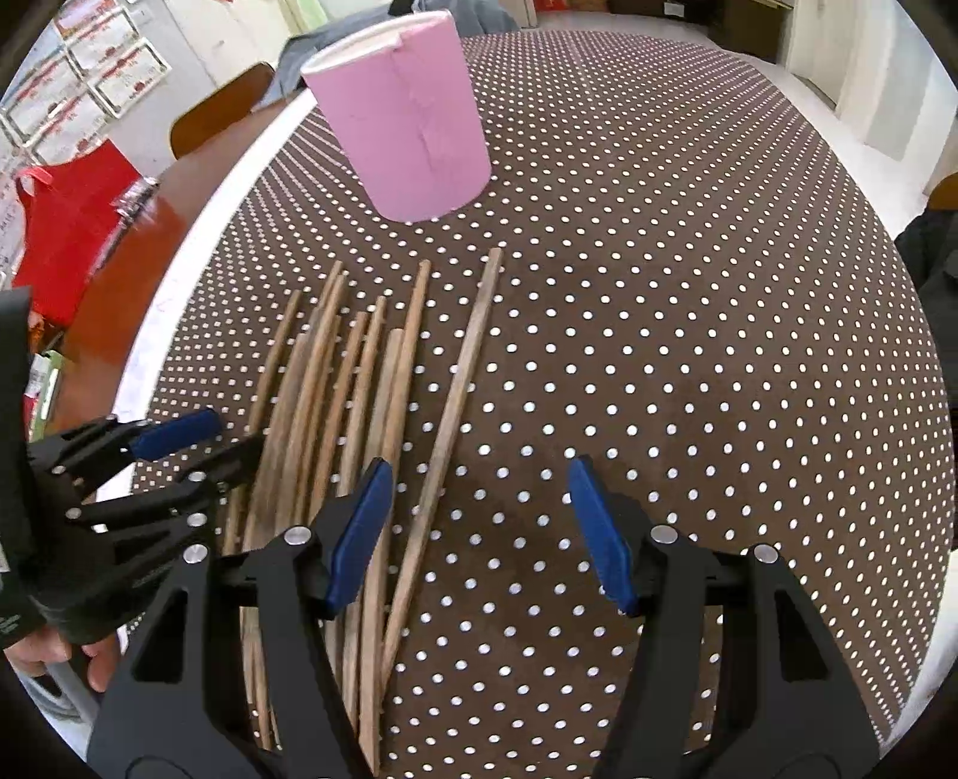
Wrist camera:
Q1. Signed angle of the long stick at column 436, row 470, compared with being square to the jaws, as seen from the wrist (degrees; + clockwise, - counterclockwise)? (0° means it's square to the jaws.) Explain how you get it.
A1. Ends: upper column 499, row 248; lower column 379, row 688
Axis, lower to upper (right, down, forward): [0.24, -0.91, 0.33]
Fingers: [0.01, -0.30, 0.95]
Result: 17

